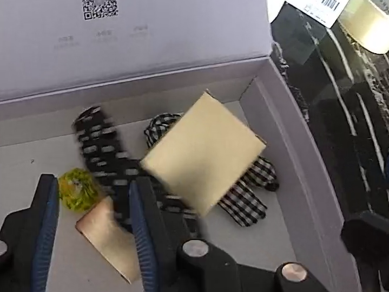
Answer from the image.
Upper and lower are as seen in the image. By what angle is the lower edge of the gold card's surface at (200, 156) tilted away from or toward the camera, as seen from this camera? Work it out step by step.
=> Normal (right, down, forward): x=0.07, y=-0.12, z=-0.99
Result: toward the camera by 5°
